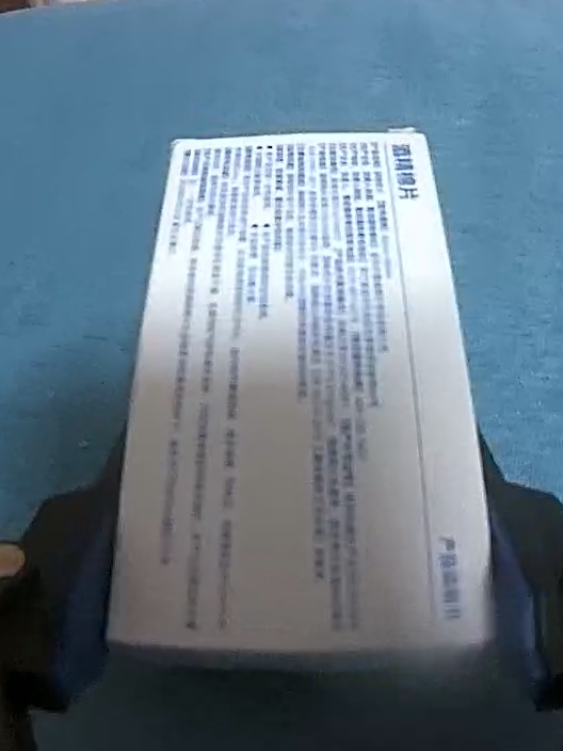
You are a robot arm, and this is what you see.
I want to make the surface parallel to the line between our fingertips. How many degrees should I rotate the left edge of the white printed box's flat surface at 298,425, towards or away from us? turn it towards us by 3°
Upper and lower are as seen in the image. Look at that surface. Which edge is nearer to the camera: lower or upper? the lower edge
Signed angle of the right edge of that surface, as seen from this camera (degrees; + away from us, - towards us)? -3
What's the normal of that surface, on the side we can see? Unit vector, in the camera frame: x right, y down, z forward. x=-0.07, y=-0.48, z=-0.88
